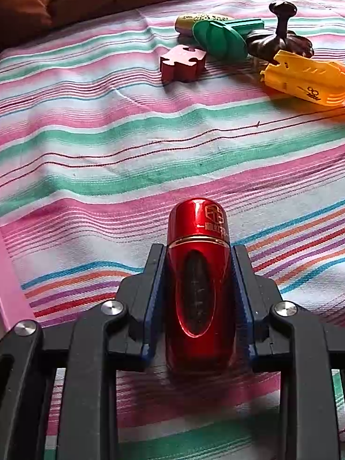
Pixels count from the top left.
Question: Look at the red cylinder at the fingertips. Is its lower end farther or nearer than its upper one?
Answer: nearer

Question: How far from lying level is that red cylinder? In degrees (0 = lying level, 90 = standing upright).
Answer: 7 degrees

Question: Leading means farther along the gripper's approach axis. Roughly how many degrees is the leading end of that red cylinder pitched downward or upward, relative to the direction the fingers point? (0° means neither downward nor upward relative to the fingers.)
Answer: 41 degrees up

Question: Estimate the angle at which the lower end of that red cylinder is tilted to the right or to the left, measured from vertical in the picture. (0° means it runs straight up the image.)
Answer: 1 degree right

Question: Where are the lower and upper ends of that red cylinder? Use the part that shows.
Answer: (201, 372) and (198, 198)

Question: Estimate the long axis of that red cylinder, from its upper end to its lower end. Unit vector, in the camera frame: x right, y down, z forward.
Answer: (-0.03, 0.92, -0.40)

